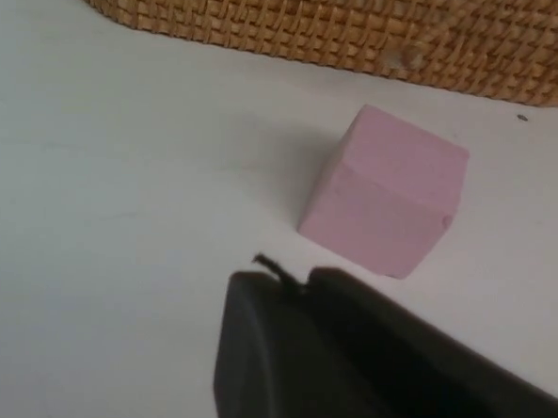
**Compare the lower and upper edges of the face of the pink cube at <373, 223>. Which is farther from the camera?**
The lower edge.

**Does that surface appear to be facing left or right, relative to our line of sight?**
Left.

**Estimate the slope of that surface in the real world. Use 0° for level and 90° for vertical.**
89°.

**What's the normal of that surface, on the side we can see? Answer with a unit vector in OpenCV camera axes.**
x=-0.22, y=0.62, z=-0.76

